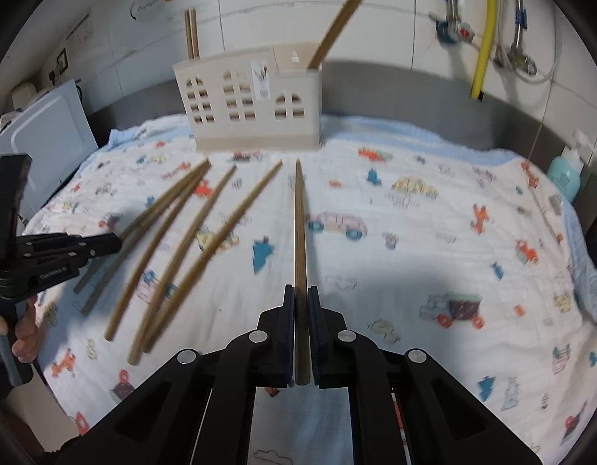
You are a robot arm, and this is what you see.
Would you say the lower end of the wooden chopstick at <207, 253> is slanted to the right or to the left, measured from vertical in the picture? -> left
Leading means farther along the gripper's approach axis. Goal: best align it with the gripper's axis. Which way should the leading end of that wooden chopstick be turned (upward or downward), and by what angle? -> turn it down by 36 degrees
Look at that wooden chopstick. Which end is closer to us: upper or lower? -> lower
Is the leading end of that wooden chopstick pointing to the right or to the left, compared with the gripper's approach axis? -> right
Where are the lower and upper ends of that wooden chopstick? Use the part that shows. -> <144, 352> and <281, 161>
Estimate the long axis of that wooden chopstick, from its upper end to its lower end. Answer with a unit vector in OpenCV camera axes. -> x=-0.38, y=0.71, z=-0.60
